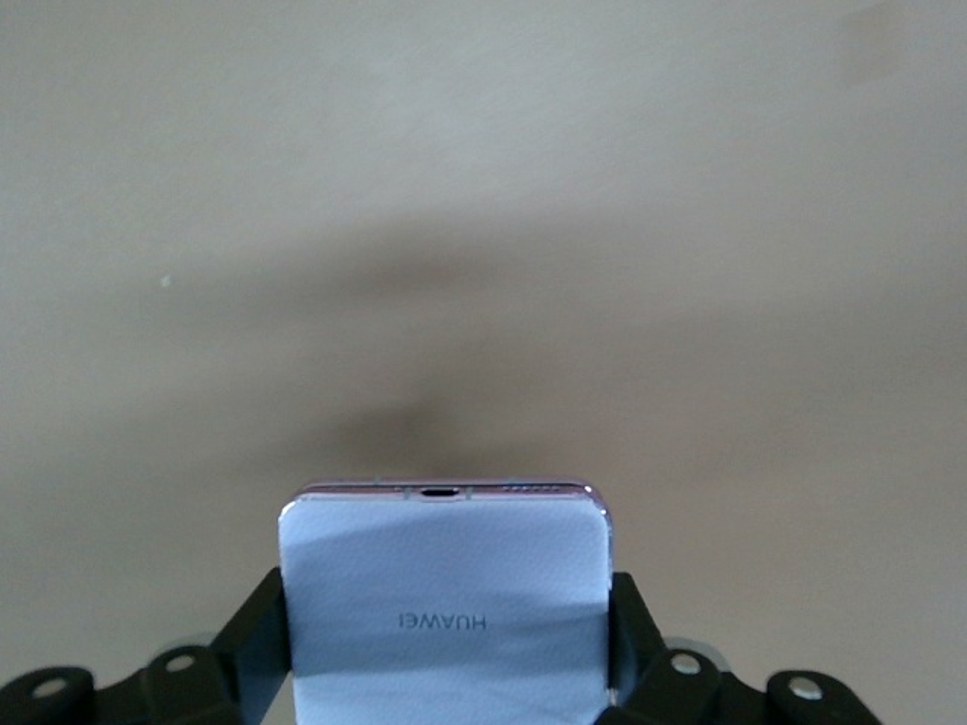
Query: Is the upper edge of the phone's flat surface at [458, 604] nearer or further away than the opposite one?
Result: Nearer.
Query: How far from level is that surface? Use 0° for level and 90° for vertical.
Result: 12°.
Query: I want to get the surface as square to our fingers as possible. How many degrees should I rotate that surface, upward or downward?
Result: Turn it upward by 2°.
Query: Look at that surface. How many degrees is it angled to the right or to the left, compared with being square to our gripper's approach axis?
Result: To the left by 2°.
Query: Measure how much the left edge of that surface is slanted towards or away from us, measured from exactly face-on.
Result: Away from us by 5°.
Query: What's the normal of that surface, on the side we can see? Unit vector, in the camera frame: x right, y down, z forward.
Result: x=-0.04, y=0.12, z=-0.99
